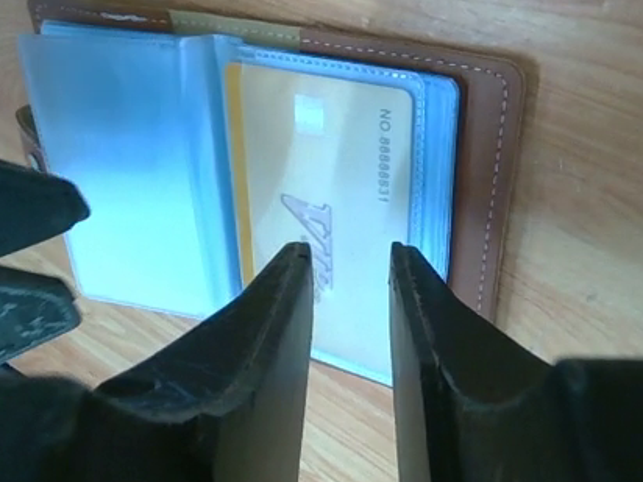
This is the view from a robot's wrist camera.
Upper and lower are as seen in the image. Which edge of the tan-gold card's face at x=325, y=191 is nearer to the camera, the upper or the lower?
Upper.
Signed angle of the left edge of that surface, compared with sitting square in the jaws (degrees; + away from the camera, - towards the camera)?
26
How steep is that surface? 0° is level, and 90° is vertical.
4°.
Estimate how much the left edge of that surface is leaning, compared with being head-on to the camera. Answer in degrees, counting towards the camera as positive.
-31
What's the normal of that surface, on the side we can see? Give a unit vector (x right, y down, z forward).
[-0.47, 0.46, -0.75]
